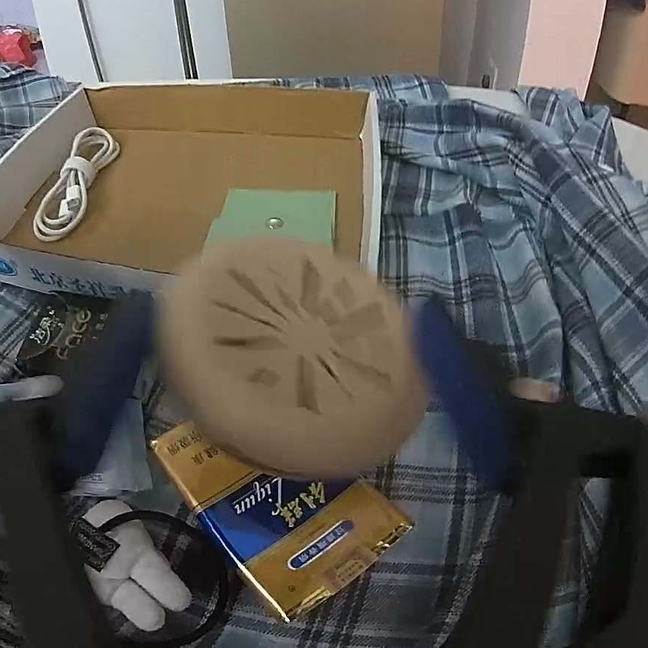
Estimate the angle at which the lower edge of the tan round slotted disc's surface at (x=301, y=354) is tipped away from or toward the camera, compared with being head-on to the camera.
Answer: 26 degrees toward
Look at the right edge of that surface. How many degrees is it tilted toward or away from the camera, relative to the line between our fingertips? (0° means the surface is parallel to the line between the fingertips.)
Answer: 11 degrees away
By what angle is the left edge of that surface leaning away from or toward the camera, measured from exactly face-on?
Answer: 14 degrees toward
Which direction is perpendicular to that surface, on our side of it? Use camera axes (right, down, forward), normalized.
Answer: x=0.26, y=-0.48, z=-0.84
